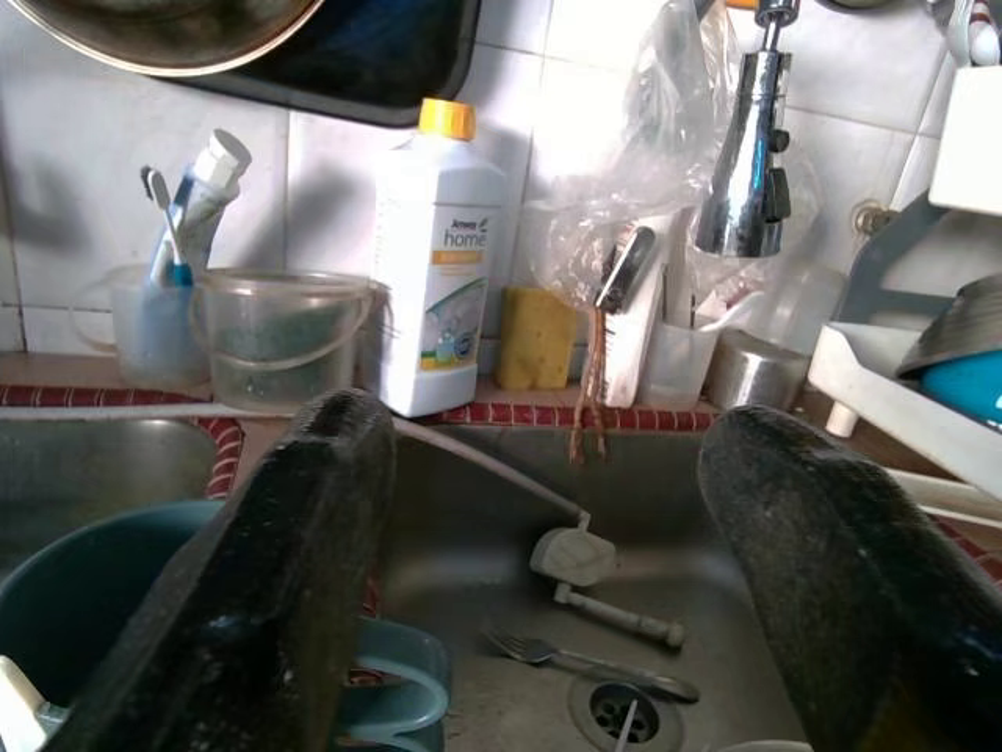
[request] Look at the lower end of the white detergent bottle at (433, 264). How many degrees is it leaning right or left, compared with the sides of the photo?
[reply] left by 4 deg
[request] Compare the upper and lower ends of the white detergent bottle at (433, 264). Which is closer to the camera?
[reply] the upper end
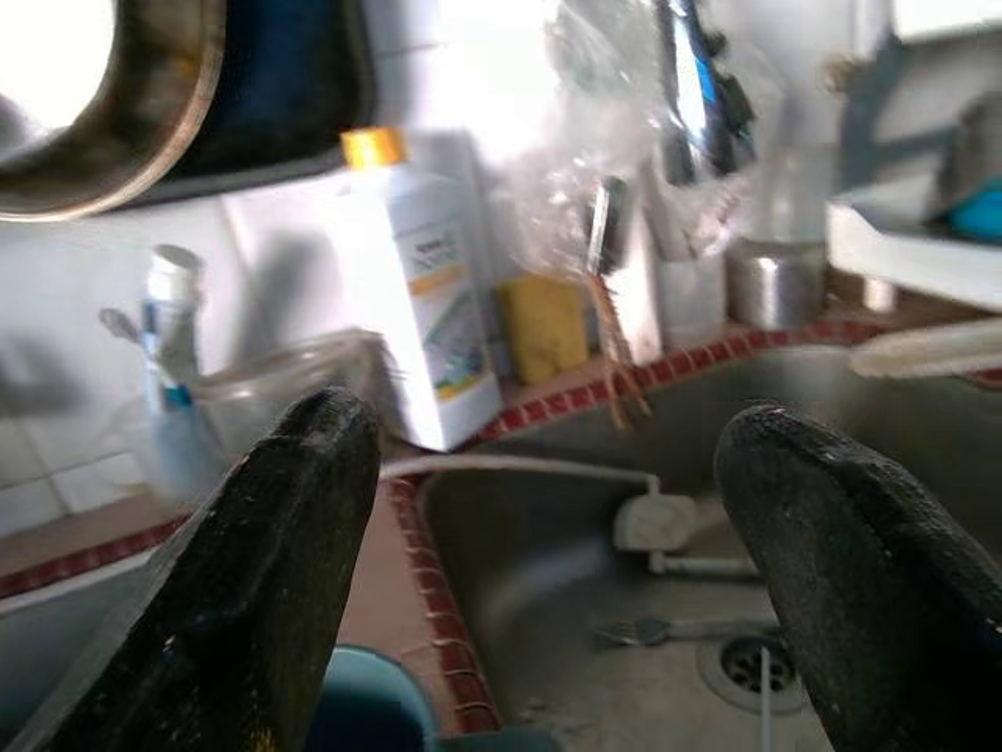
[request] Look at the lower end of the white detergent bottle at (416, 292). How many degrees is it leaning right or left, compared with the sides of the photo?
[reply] right by 16 deg
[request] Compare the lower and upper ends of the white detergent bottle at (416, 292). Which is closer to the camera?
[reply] the upper end
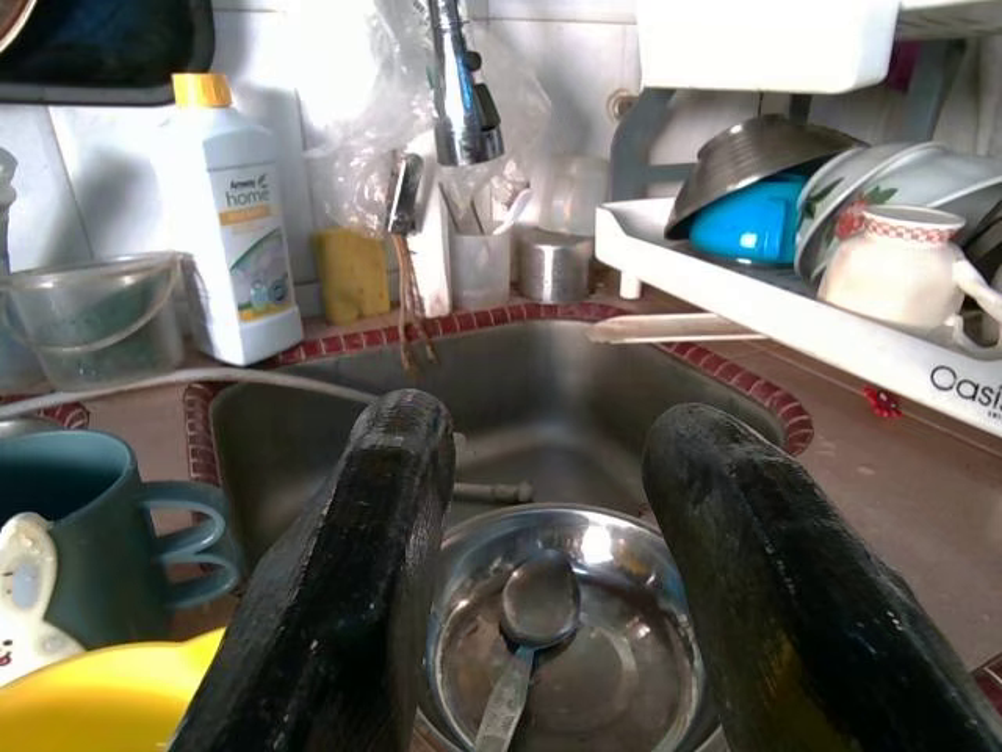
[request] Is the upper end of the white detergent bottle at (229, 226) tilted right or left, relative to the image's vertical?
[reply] left
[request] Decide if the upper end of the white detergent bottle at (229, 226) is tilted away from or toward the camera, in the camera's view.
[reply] toward the camera
